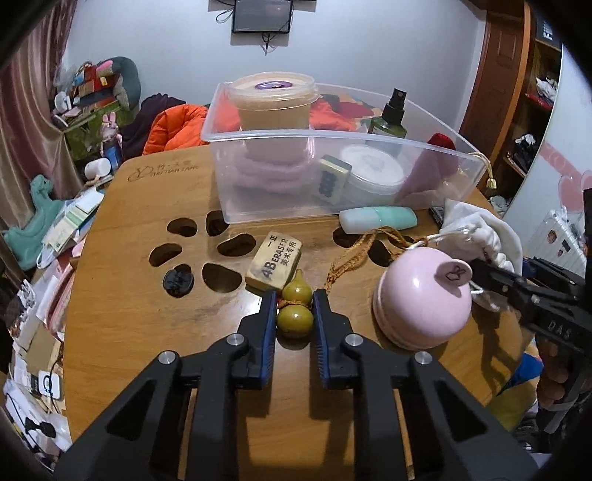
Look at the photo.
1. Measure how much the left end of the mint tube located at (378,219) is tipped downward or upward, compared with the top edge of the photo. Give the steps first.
Ends: left (339,221); right (417,217)
Result: Down by 3 degrees.
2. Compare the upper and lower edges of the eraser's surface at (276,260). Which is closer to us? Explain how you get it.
Normal (right, down, forward): x=0.12, y=-0.63, z=-0.77
Result: Lower.
